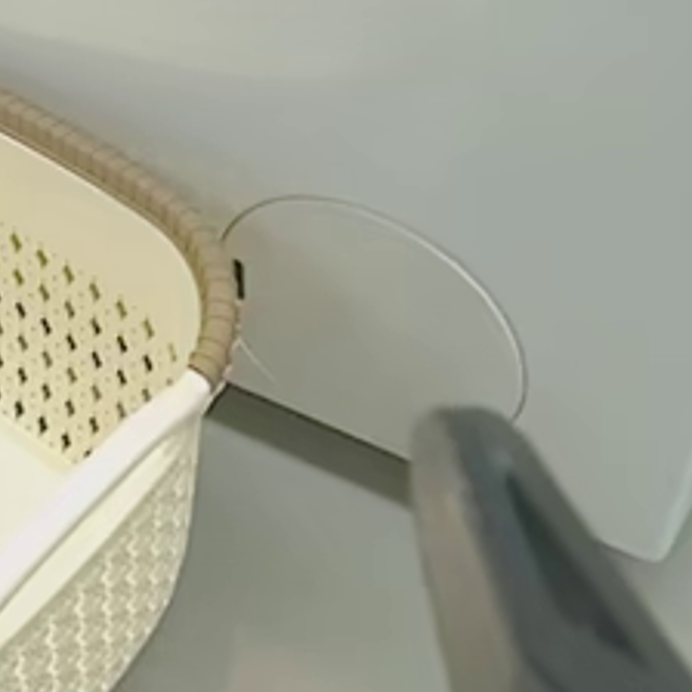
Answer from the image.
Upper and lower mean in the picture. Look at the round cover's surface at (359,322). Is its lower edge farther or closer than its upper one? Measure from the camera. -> Farther.
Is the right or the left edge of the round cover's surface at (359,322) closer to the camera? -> The right edge.
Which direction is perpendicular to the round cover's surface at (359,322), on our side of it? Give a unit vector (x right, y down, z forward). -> x=-0.43, y=0.66, z=-0.62
